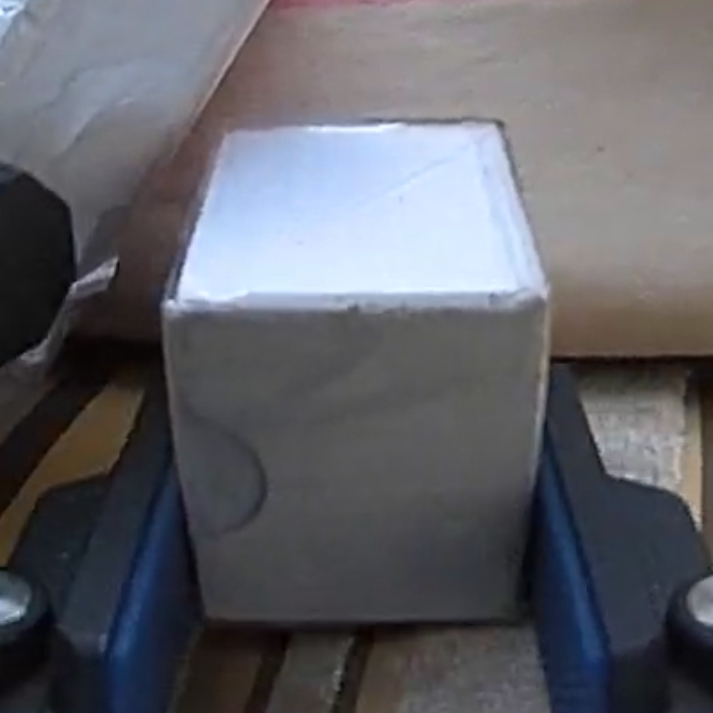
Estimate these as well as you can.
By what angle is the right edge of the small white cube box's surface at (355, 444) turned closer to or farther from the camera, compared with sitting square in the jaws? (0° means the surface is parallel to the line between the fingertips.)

closer to the camera by 1 degree

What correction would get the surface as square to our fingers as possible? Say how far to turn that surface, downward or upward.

turn it upward by 4 degrees

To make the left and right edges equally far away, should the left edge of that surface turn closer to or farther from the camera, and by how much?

turn it closer to the camera by 2 degrees

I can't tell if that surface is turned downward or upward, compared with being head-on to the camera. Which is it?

downward

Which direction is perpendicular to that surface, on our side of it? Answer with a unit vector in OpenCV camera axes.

(-0.02, 0.53, -0.85)

